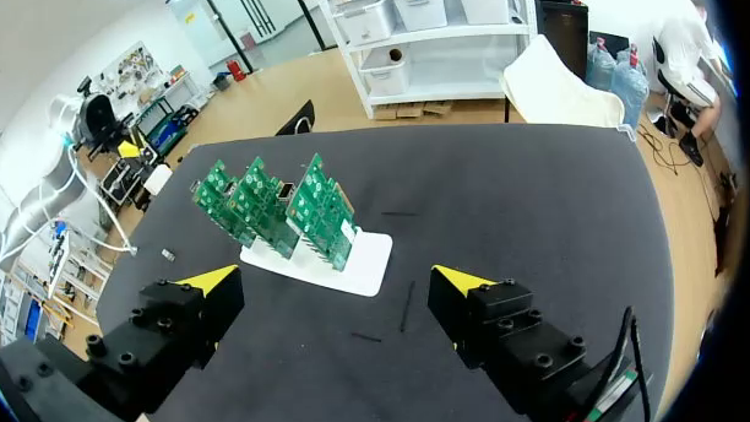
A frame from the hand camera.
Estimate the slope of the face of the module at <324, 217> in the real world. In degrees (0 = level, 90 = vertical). 89°.
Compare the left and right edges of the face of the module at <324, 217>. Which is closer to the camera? The left edge.
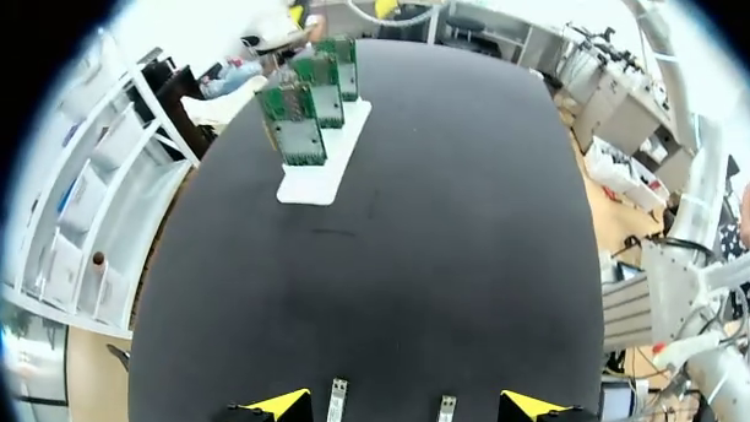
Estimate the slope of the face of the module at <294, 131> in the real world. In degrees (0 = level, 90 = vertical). 88°.
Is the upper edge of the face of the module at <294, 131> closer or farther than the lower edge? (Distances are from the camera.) Closer.
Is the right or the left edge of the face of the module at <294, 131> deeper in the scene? The left edge.
